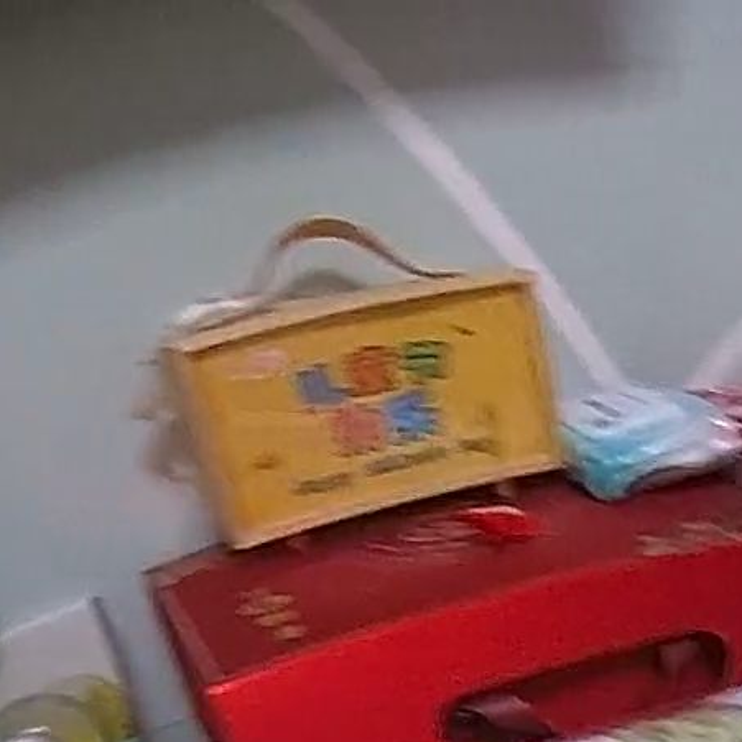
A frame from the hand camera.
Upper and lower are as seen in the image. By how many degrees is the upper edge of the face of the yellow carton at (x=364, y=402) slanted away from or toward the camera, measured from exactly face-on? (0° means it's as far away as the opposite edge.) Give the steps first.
Normal (right, down, forward): (0.29, 0.05, -0.96)
Result: toward the camera by 5°
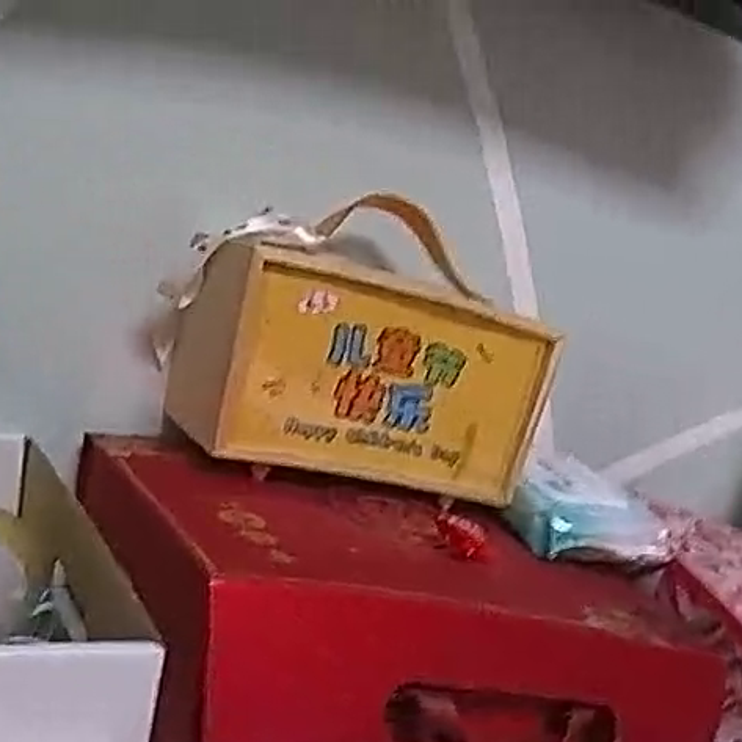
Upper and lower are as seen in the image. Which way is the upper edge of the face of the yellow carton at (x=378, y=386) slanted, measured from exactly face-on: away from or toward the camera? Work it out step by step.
Normal (right, down, forward): (0.42, 0.23, -0.88)
Result: toward the camera
